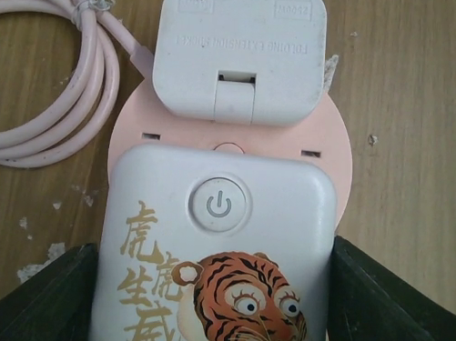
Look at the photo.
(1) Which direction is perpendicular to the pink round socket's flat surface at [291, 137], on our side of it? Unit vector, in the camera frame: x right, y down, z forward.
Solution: [0.05, -0.08, -1.00]
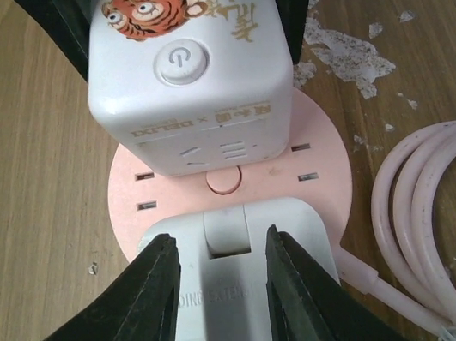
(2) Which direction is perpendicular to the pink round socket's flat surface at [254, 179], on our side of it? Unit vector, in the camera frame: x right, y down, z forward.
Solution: [-0.12, -0.29, -0.95]
